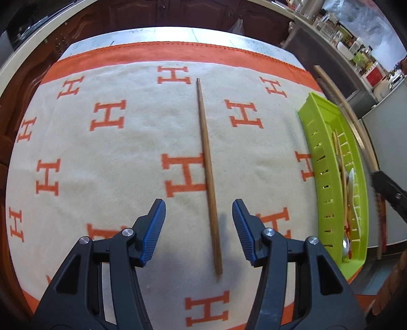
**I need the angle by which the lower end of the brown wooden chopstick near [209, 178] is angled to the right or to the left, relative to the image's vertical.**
To the right by 6°

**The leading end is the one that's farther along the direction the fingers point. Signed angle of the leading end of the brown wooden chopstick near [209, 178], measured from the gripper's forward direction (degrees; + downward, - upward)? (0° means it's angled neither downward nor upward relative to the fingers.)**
-54

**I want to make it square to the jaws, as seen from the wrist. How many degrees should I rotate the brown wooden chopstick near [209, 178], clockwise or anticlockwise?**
Turn it clockwise by 6°

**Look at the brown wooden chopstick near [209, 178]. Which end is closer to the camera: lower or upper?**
The lower end

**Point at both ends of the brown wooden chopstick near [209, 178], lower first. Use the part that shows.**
[218, 276] and [197, 78]

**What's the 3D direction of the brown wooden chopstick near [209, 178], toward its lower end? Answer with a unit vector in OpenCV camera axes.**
(0.10, 0.95, -0.31)

